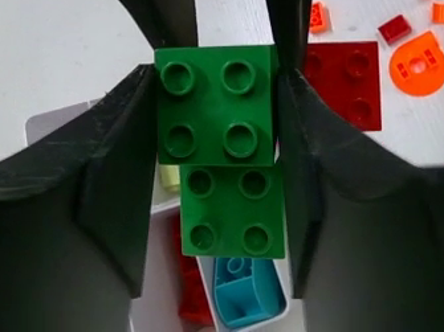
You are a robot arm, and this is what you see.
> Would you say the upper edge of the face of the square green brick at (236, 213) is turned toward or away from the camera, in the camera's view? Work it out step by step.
Normal (right, down, forward): [-0.17, 0.40, -0.90]
Result: toward
